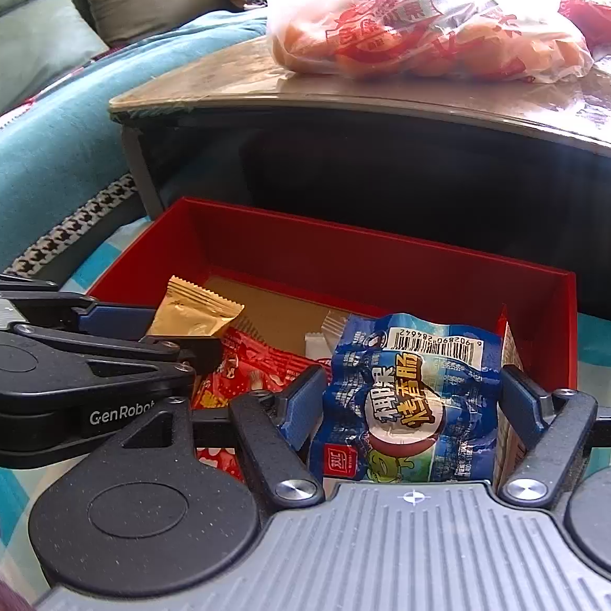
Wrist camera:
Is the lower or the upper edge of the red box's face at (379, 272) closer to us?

the upper edge

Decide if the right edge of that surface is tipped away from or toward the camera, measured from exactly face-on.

toward the camera

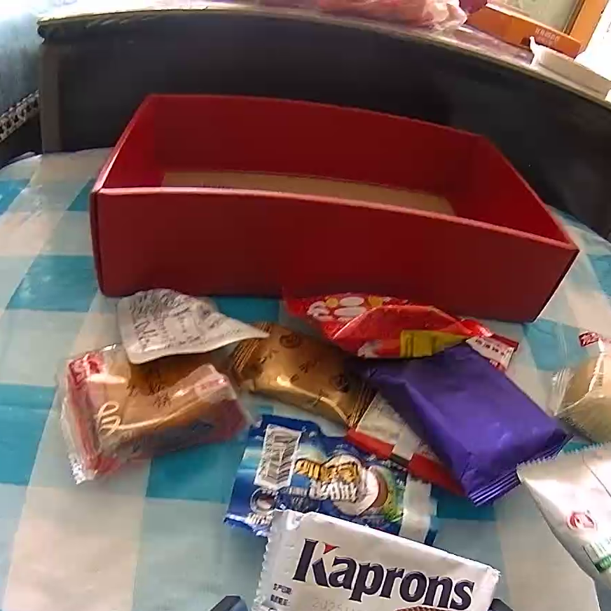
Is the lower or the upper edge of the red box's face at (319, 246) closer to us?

the upper edge

